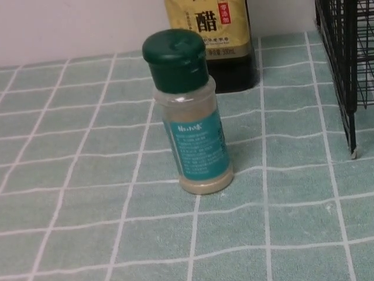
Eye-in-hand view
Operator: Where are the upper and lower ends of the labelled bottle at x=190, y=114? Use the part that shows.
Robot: x=169, y=29 and x=209, y=193
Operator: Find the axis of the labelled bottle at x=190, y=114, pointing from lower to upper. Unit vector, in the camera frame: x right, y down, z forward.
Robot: x=-0.19, y=-0.82, z=-0.54
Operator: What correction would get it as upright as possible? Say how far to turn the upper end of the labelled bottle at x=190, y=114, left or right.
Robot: 0 degrees
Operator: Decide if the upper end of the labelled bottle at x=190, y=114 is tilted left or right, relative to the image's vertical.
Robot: left
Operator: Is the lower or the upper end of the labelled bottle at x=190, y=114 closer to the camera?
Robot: upper
